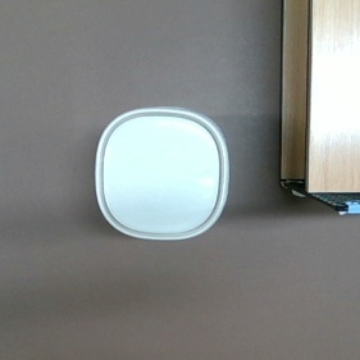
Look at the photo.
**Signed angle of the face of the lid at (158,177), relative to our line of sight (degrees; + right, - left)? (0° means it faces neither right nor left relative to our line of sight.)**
-3

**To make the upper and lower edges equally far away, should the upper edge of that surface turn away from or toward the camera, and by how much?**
turn it 3° away from the camera

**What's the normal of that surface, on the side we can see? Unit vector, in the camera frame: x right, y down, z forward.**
(-0.01, 0.06, -1.00)

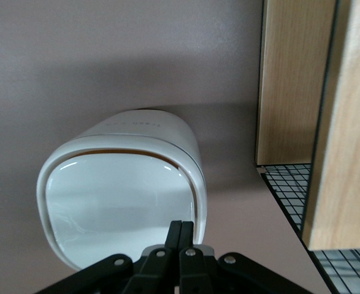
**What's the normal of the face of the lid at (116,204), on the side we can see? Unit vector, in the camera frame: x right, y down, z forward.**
(-0.03, 0.34, -0.94)

